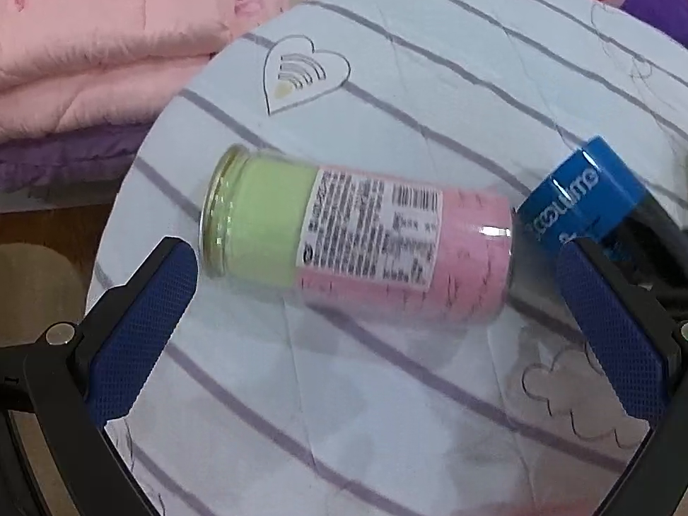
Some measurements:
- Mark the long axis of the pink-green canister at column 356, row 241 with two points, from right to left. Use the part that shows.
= column 510, row 273 and column 205, row 198
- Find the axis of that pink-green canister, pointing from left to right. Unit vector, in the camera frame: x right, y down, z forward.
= [0.97, 0.24, -0.06]
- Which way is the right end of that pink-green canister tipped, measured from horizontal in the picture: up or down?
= Down
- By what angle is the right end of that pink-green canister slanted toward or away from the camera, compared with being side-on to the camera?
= 2 degrees toward the camera
